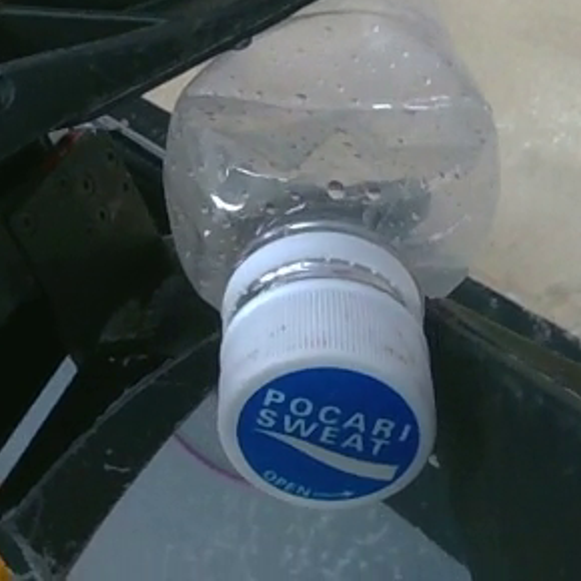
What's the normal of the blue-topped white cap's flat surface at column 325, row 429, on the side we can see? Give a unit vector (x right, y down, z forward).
(-0.02, 0.55, -0.84)
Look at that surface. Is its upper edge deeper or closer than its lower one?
Closer
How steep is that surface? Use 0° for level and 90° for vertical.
38 degrees
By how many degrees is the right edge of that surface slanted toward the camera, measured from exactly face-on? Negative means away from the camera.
0
